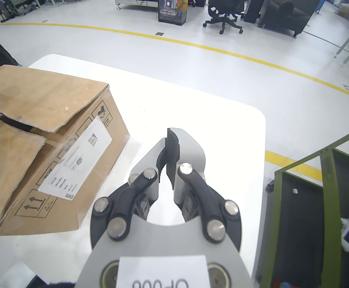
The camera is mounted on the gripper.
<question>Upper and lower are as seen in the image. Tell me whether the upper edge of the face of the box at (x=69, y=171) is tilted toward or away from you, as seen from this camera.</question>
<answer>toward me</answer>
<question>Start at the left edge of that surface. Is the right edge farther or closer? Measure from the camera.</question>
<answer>farther</answer>
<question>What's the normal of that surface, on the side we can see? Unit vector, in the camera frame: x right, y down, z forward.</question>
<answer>x=0.94, y=0.31, z=-0.12</answer>
